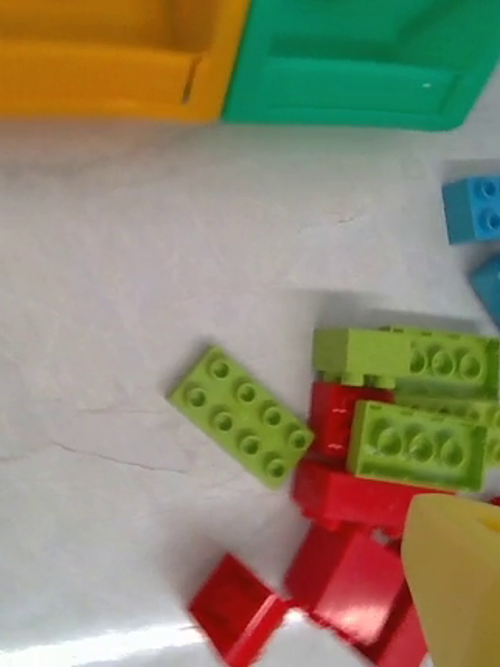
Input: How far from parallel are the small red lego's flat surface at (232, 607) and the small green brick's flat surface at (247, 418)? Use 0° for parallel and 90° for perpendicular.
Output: 85 deg
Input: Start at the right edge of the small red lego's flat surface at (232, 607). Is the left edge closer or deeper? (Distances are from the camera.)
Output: deeper
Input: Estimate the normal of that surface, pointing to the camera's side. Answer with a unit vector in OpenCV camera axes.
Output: (-0.70, -0.63, -0.32)
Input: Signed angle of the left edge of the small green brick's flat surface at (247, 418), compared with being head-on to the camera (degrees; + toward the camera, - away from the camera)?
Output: 20
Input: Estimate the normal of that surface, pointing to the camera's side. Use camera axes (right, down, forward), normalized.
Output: (0.34, -0.03, -0.94)
